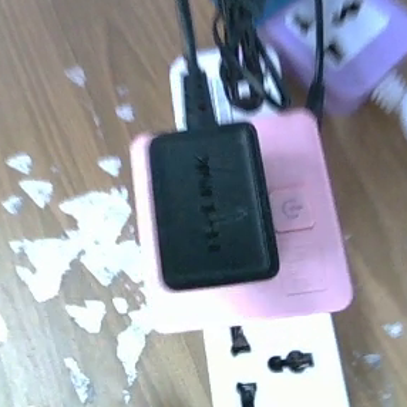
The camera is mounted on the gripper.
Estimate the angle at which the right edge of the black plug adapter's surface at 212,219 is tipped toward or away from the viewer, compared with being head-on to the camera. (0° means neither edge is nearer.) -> Toward by 4°.
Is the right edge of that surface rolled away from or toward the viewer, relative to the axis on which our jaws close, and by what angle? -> Toward by 7°.
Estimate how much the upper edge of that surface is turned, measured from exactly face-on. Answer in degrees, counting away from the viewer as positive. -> 4
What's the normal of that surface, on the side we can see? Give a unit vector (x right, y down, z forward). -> (-0.08, -0.10, -0.99)
